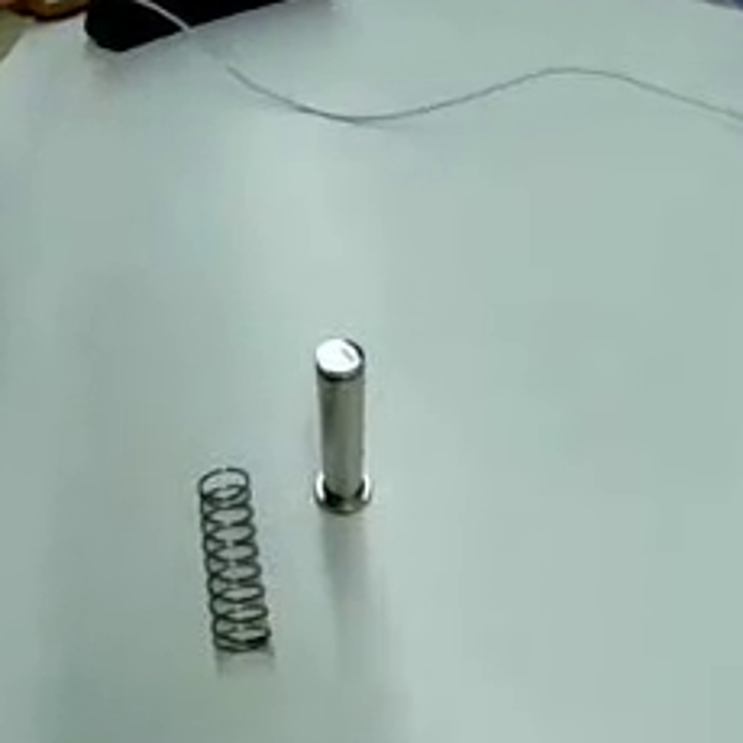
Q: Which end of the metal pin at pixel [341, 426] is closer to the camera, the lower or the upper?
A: the upper end
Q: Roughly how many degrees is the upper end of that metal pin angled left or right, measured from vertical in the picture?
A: 0 deg
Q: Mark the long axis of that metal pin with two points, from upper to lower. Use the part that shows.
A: [341, 340] and [342, 512]
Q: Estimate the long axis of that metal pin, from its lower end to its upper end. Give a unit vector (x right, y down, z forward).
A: [0.03, -0.67, -0.74]
